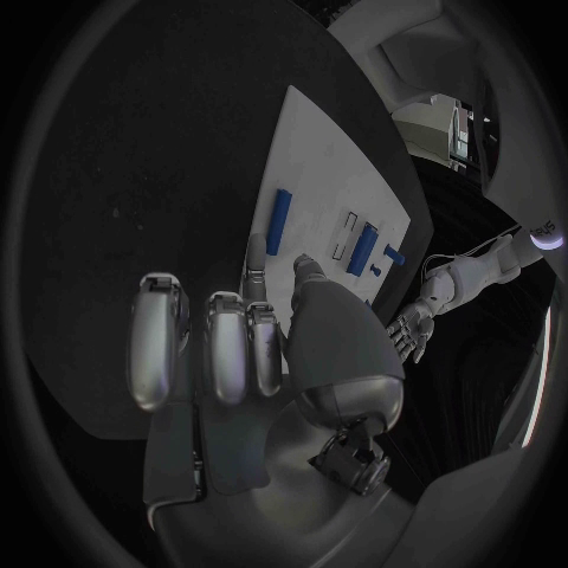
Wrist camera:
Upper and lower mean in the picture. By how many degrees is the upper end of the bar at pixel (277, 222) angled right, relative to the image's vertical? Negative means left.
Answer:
13
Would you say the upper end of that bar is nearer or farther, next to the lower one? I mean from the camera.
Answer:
Nearer
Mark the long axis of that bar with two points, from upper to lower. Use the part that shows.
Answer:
(285, 190) and (270, 255)
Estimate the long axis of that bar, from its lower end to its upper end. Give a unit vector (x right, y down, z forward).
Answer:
(0.28, -0.84, -0.46)
